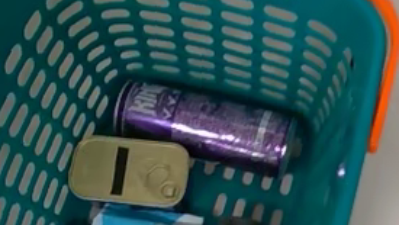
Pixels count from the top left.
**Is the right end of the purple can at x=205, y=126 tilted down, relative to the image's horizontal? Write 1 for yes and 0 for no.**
1

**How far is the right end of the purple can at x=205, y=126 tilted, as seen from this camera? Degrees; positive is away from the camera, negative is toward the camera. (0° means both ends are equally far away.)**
-9

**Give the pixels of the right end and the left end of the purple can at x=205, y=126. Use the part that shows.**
x=290, y=150 and x=117, y=102

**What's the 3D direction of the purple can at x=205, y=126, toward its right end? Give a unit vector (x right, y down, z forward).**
(0.95, 0.26, -0.17)

